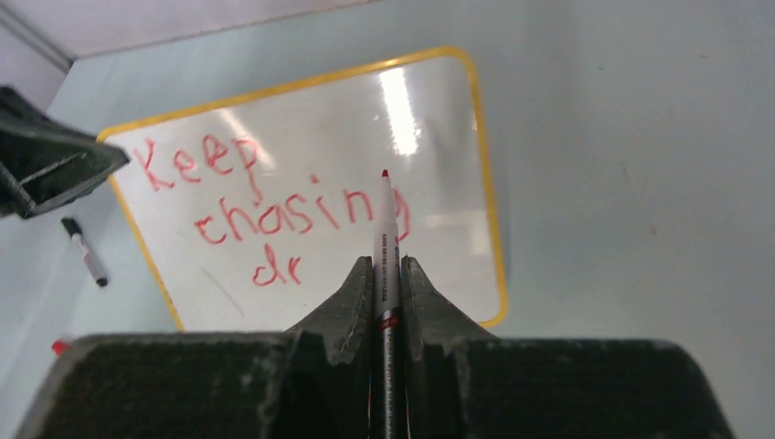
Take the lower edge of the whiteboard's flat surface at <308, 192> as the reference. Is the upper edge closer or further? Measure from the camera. Closer.
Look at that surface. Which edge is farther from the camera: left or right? Left.
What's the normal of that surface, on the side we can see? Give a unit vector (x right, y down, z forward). x=-0.13, y=0.40, z=-0.91
